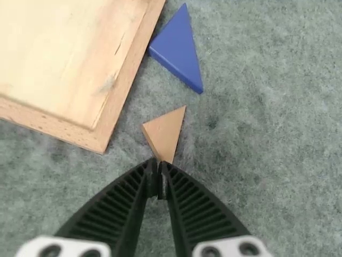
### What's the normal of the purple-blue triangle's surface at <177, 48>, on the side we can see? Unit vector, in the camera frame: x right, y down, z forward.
(0.32, -0.19, -0.93)

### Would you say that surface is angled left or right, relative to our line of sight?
Right.

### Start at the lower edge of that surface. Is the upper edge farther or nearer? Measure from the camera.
Farther.

